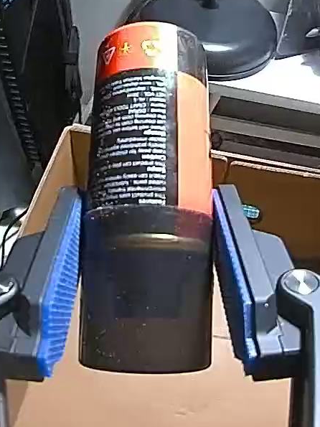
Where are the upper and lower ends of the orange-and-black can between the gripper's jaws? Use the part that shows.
(x=155, y=21) and (x=141, y=372)
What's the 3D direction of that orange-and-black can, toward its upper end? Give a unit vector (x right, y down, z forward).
x=0.03, y=-0.99, z=0.16
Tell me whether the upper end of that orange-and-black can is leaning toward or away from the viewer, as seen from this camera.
away from the viewer
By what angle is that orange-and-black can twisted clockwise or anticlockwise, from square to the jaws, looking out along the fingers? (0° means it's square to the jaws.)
clockwise by 3°
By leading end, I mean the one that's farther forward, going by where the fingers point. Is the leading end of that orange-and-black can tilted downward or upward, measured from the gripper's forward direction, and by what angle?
upward by 49°
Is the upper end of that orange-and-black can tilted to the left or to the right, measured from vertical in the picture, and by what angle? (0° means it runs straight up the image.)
to the right by 2°
